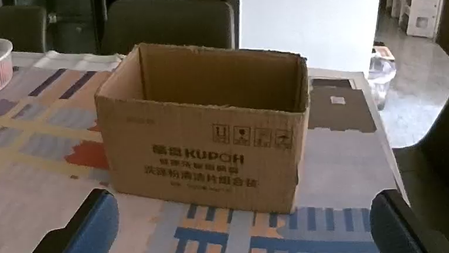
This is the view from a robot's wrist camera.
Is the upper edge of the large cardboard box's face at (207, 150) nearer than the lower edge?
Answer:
Yep
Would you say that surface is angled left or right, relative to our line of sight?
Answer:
Left
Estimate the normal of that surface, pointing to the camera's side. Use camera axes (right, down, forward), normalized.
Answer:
[-0.18, 0.58, -0.79]
